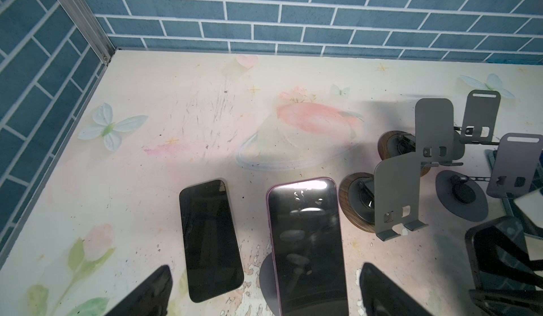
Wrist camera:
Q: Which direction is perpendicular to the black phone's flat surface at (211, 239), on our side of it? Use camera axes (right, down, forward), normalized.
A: [0.10, -0.50, -0.86]
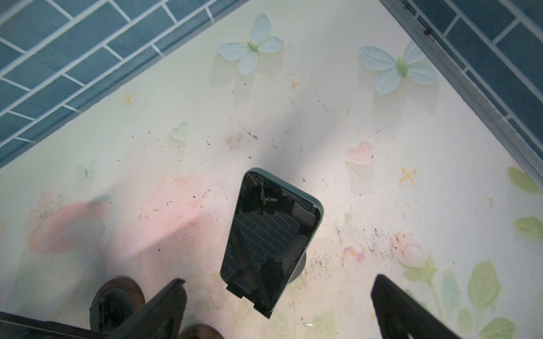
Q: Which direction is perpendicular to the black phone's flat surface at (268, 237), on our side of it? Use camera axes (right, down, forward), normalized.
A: [-0.38, 0.27, -0.88]
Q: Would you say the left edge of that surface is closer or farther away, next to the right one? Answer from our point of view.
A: farther away
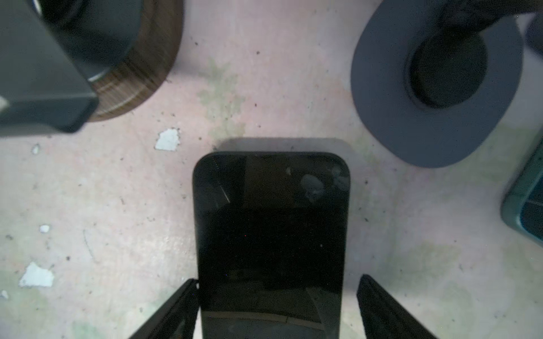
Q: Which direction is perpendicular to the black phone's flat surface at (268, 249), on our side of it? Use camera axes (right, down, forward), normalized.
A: [0.02, 0.10, -0.99]
